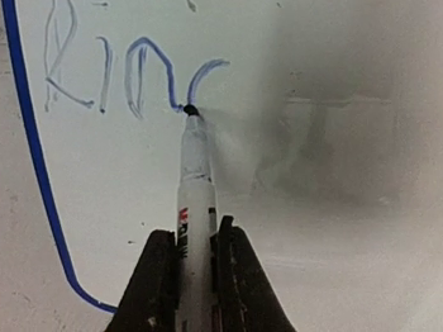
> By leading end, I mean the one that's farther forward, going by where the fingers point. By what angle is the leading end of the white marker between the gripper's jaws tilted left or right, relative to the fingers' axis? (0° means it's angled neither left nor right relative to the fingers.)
0 degrees
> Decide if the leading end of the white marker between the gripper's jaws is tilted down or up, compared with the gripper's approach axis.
down
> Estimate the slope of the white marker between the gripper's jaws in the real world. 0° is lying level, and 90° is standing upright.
34 degrees
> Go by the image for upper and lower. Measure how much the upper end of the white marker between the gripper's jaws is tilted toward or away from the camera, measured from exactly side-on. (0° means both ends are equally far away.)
away by 52 degrees
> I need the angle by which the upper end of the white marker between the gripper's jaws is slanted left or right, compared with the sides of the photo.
0 degrees
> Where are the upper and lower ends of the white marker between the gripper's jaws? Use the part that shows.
(196, 105) and (196, 331)
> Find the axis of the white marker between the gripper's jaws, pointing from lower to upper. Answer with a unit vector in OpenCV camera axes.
(-0.05, -0.57, 0.82)
